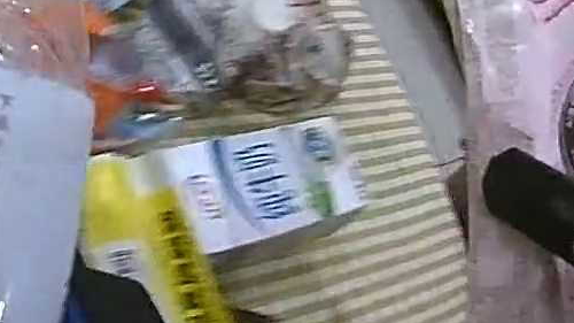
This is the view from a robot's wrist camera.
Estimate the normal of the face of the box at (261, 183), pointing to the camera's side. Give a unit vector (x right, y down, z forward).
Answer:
(0.54, -0.47, -0.70)
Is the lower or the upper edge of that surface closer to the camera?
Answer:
lower
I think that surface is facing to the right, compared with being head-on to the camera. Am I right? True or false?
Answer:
true
